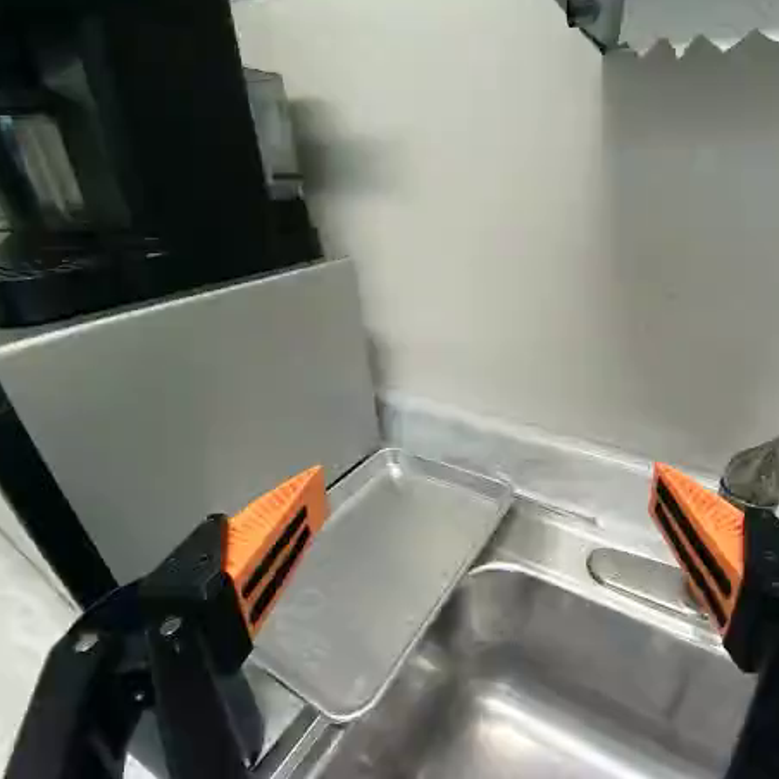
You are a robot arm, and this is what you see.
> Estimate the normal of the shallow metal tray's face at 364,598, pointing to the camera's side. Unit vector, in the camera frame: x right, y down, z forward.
[-0.12, -0.90, -0.42]
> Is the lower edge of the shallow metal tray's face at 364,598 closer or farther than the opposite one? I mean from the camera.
Closer.
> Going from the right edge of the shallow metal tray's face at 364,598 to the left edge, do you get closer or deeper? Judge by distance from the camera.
Deeper.
